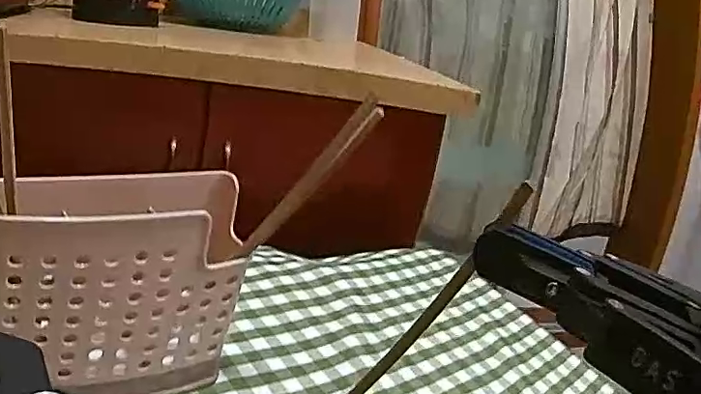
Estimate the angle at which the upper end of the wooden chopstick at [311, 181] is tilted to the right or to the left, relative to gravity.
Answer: 31° to the right
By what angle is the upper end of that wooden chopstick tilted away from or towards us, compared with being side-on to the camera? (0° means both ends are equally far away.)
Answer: 13° towards us
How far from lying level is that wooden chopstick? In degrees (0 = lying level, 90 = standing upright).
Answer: 59°
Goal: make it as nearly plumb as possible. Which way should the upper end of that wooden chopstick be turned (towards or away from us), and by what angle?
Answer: Turn it 1° towards us
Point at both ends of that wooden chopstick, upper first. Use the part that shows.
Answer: [379, 101] and [238, 256]
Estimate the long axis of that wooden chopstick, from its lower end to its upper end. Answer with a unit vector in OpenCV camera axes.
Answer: (0.70, -0.69, -0.19)
